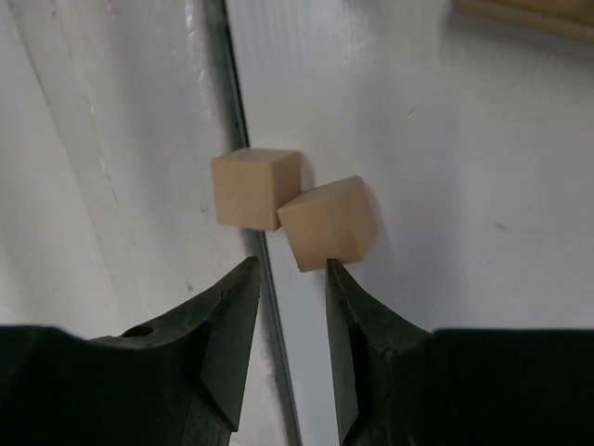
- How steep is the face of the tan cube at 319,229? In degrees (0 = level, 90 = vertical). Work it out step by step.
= Normal (right, down, forward): x=-0.25, y=0.29, z=-0.92
Up: x=-0.36, y=0.34, z=-0.87
Result: 8°
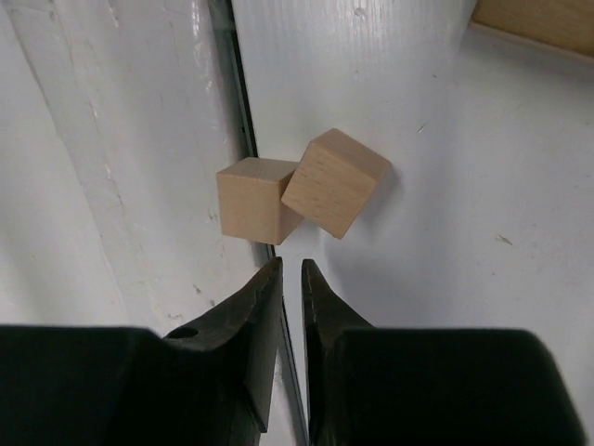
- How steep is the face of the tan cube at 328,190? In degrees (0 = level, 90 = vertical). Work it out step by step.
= Normal (right, down, forward): x=-0.36, y=0.38, z=-0.85
Up: x=-0.35, y=0.38, z=-0.86
Result: 1°
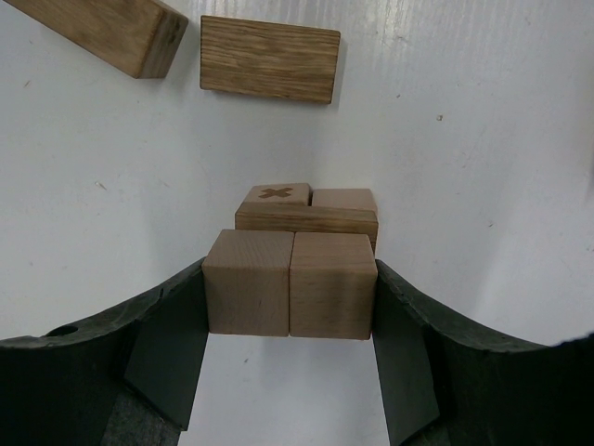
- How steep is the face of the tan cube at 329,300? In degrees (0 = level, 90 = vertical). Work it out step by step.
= Normal (right, down, forward): x=-0.07, y=0.38, z=-0.92
Up: x=-0.07, y=0.37, z=-0.92
Result: 0°
